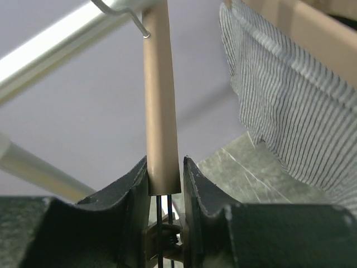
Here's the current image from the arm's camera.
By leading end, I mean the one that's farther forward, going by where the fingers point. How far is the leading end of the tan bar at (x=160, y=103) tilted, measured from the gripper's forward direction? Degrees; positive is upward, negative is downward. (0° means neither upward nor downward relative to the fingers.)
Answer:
28
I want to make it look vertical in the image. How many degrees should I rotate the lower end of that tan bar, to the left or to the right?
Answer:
Turn it left by 3 degrees.
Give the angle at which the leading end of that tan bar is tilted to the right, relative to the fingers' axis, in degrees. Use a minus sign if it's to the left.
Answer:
-5
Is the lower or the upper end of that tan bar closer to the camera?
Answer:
Lower.
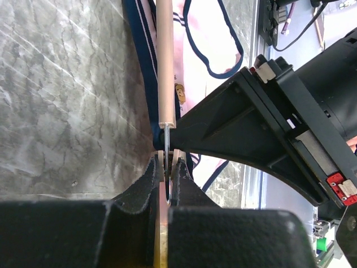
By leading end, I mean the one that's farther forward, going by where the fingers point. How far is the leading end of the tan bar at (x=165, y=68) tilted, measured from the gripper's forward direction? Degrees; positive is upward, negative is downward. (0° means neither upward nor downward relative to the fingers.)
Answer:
42
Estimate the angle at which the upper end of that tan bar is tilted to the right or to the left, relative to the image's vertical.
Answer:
Left by 1 degree.
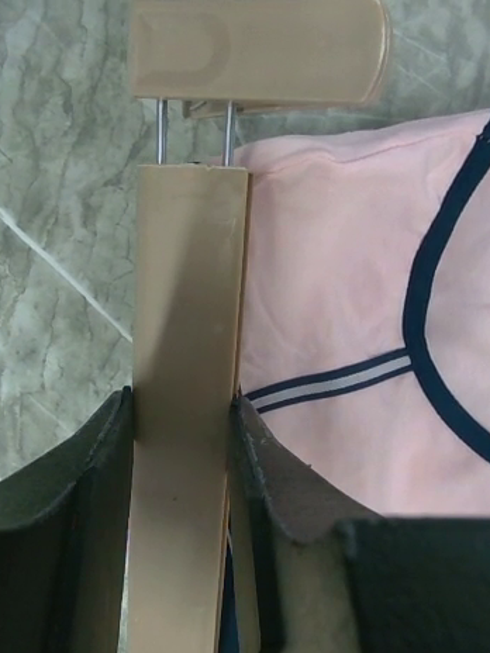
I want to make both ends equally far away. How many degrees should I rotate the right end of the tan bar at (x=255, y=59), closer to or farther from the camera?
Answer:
Turn it farther from the camera by 6 degrees.
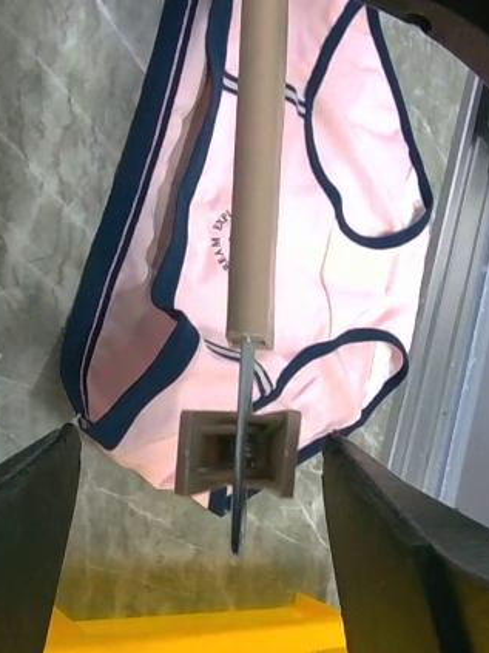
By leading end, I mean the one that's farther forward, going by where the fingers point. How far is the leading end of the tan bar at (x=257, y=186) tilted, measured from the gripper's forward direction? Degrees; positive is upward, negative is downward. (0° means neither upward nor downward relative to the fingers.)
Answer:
38
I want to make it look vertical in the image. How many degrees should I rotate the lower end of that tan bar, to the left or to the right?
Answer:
Turn it right by 3 degrees.
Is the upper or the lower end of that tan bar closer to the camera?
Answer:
Lower.
